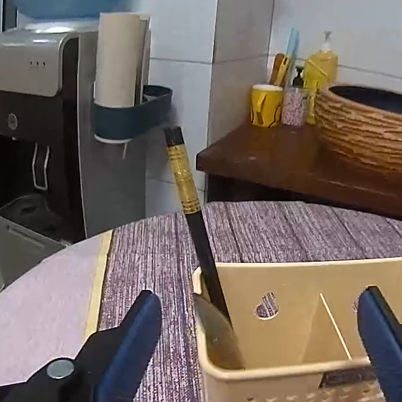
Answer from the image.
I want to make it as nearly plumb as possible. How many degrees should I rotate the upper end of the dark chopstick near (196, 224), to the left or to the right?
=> Turn it 18° to the right
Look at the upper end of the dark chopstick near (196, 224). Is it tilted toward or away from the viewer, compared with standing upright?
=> Away from the viewer
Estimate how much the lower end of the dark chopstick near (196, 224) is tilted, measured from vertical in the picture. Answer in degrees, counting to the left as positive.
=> -15
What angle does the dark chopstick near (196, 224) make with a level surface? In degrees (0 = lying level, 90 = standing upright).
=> 66°
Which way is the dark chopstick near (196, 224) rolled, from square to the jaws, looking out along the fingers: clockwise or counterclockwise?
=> Counterclockwise
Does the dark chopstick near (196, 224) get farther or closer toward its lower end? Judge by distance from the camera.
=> Farther
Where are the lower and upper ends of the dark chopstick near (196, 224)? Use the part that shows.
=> (224, 320) and (170, 126)
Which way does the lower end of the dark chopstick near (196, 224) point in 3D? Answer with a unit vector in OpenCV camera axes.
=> [0.25, 0.95, 0.18]
